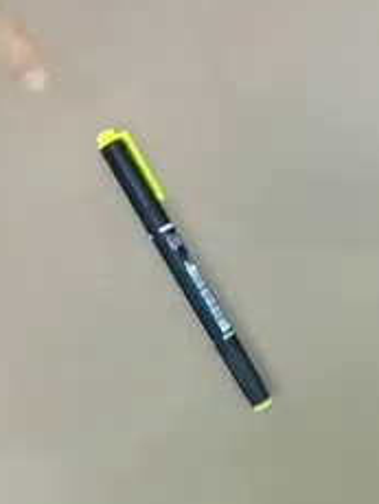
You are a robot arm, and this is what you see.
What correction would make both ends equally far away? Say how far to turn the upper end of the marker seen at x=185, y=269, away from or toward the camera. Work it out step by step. Ends: upper x=106, y=130; lower x=262, y=409
Axis, lower to upper (right, down, forward): (-0.49, -0.87, 0.01)
Result: 0°
